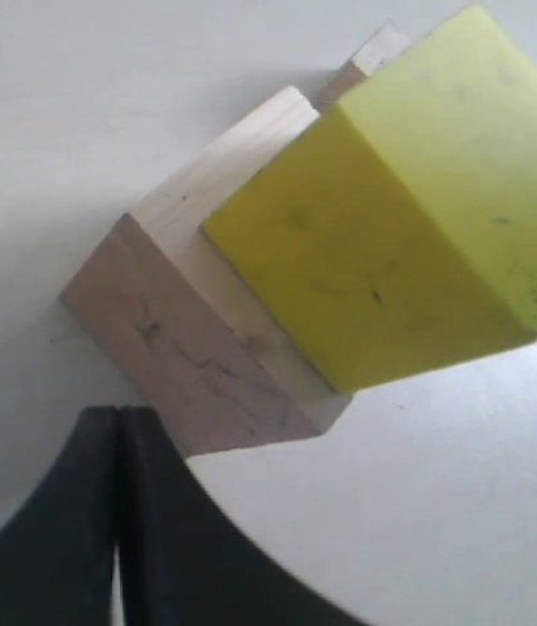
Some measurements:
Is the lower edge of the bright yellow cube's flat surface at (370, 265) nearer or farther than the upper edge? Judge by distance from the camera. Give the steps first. Normal (right, down, forward): [-0.59, 0.58, -0.56]
Result: Farther.
